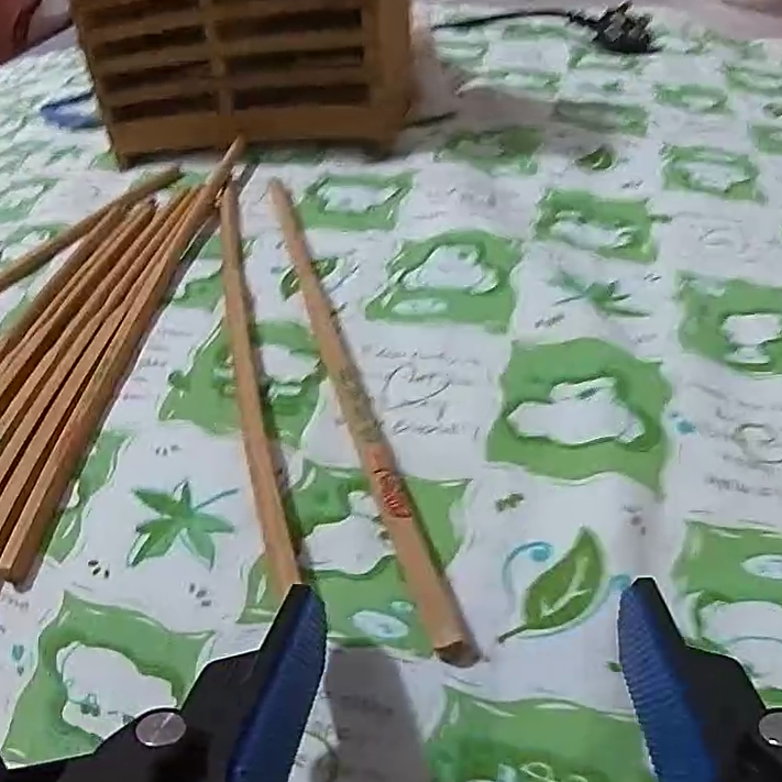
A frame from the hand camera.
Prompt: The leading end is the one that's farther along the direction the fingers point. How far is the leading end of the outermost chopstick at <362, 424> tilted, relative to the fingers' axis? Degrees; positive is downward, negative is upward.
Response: -33

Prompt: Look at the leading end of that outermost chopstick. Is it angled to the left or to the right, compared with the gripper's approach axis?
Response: Left

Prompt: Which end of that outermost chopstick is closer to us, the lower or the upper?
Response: Lower

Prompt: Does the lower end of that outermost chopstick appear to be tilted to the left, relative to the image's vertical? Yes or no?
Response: No

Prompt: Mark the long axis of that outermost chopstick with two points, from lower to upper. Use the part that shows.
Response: <461, 663> and <273, 181>

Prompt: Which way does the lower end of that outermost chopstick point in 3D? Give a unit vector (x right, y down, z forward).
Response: (0.30, 0.66, -0.69)

